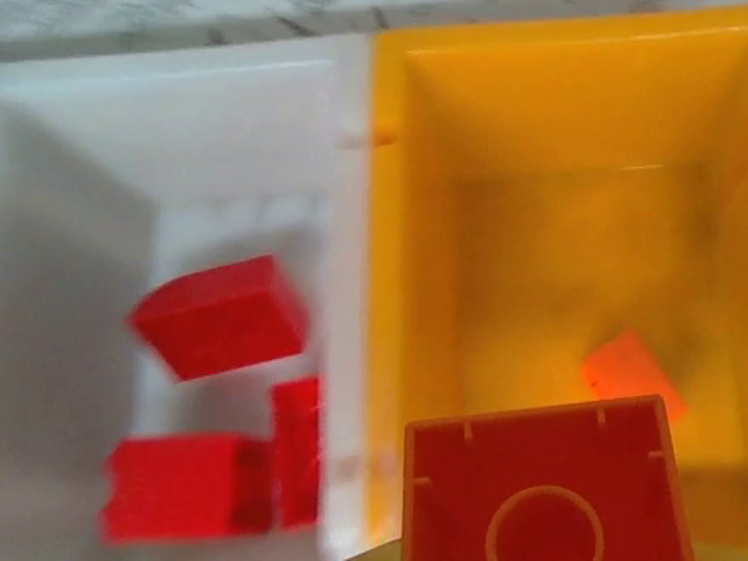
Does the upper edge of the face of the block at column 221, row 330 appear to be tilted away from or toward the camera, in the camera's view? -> Toward the camera
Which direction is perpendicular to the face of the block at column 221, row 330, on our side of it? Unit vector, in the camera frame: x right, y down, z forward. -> x=0.01, y=0.63, z=-0.78
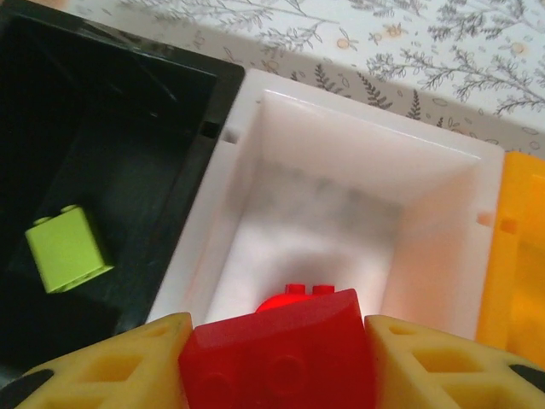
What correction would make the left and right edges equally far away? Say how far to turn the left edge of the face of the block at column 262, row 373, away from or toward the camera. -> Turn it away from the camera by 4°
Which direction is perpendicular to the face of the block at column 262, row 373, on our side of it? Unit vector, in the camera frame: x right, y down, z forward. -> x=0.09, y=-0.12, z=-0.99
